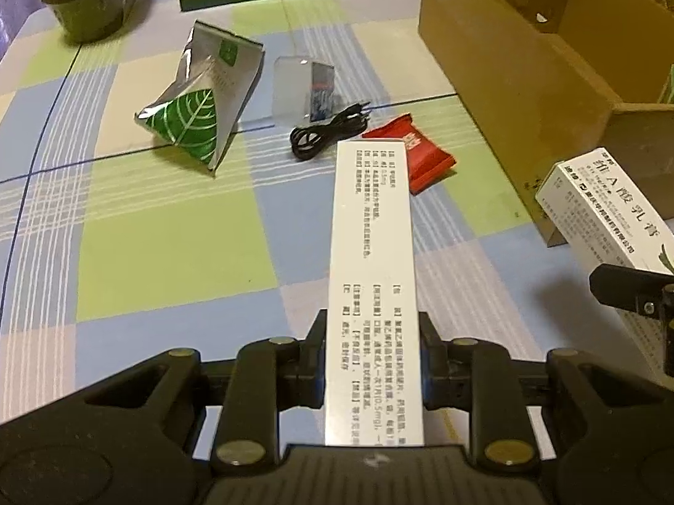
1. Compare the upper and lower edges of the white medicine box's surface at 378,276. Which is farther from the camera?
The upper edge
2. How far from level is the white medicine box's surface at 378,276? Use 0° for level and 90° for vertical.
6 degrees
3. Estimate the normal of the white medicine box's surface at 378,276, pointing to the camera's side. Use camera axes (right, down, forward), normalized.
x=-0.05, y=-0.51, z=-0.86
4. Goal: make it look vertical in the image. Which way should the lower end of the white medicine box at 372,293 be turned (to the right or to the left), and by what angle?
0 degrees
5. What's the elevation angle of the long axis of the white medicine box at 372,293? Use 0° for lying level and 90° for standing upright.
5 degrees
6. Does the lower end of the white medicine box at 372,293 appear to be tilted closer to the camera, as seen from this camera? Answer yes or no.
Yes
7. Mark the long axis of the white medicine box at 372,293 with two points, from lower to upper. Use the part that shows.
371,447 and 373,138
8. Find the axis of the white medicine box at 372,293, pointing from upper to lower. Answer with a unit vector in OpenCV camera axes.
x=-0.05, y=0.86, z=-0.51
